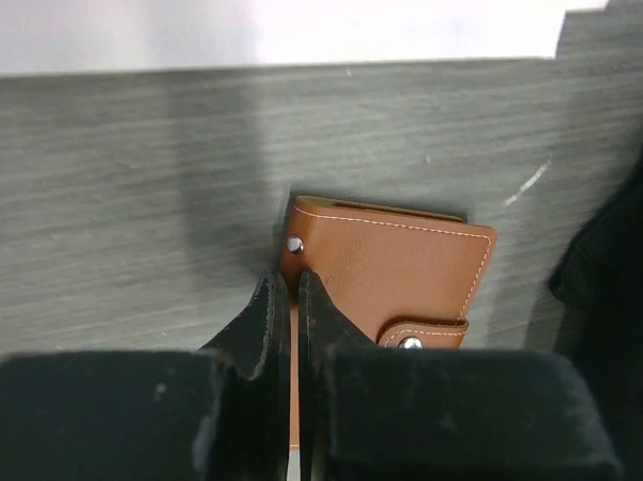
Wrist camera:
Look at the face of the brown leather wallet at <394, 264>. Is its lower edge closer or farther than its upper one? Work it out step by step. Normal (right, down, forward): (0.25, 0.37, -0.90)
Result: farther
